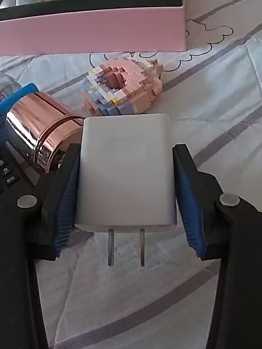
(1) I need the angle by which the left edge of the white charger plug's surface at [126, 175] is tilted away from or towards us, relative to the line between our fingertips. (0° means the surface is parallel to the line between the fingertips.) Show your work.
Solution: Normal (right, down, forward): [-0.11, -0.37, -0.92]
Line between the fingertips: [1.00, 0.00, 0.02]
Result: Away from us by 7 degrees
